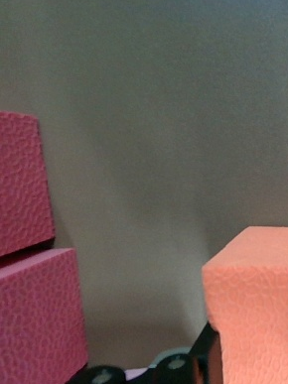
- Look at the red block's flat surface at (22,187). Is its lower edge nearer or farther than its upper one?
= Nearer
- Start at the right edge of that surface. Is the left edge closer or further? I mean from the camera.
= Closer
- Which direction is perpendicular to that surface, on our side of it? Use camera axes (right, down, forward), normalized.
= (0.92, -0.10, -0.38)
